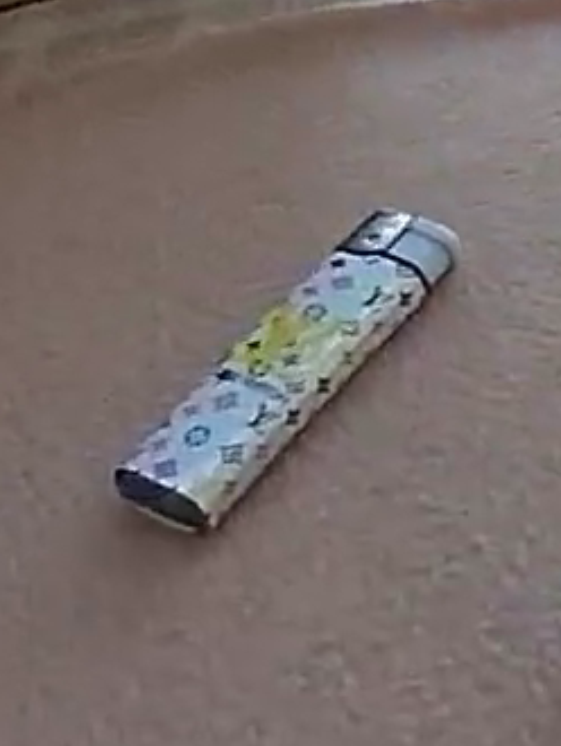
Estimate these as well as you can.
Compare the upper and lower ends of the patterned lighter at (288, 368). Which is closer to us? Lower.
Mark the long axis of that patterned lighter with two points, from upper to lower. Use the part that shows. (439, 220) and (147, 525)
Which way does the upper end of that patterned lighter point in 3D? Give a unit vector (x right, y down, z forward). x=0.60, y=-0.61, z=0.52
